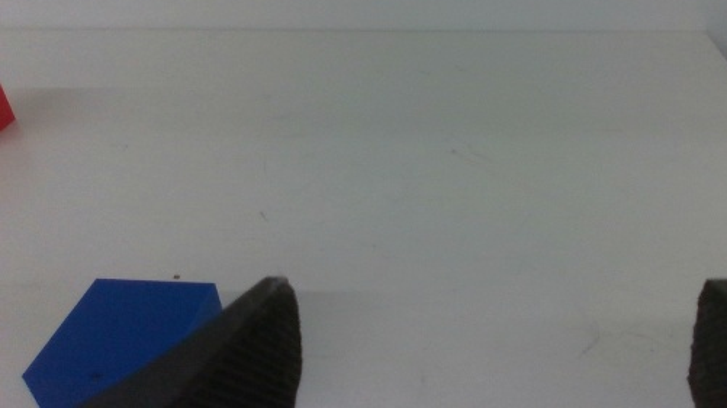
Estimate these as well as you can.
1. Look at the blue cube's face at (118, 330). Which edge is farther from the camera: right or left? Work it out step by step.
Normal (right, down, forward): [-0.10, -0.79, -0.60]
Result: Left
